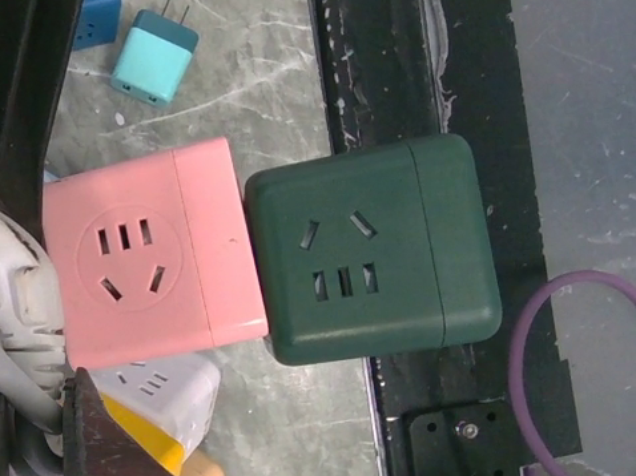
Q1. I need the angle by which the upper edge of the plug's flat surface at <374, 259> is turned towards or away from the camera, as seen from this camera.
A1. 7° away from the camera

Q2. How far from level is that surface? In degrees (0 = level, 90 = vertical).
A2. 15°

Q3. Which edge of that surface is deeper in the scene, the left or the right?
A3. the right edge

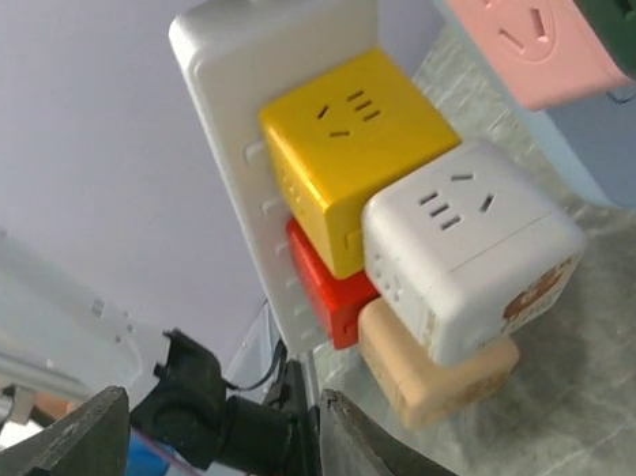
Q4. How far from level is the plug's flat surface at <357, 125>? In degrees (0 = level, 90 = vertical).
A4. 58°

